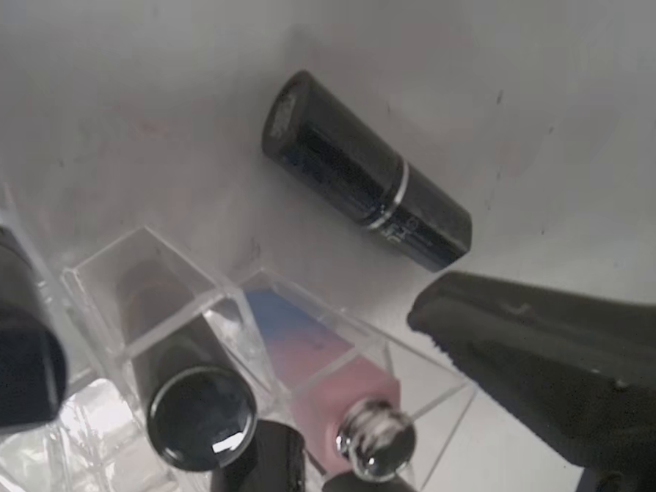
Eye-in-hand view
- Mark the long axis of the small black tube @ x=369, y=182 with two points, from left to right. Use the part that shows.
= x=272, y=104 and x=463, y=256
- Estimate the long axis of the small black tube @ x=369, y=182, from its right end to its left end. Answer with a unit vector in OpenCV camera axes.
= (-0.75, -0.46, -0.46)
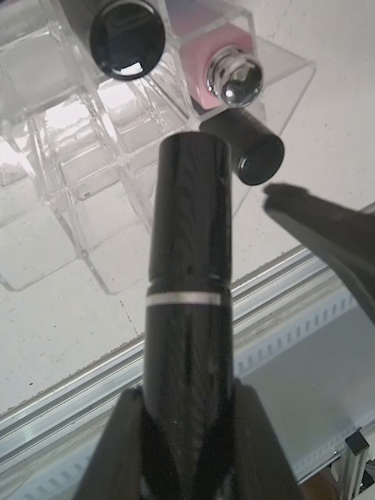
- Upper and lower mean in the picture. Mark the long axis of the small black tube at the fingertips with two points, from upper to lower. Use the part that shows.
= x=195, y=132 and x=184, y=498
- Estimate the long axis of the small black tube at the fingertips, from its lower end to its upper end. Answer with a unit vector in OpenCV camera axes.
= (0.05, -0.97, 0.23)
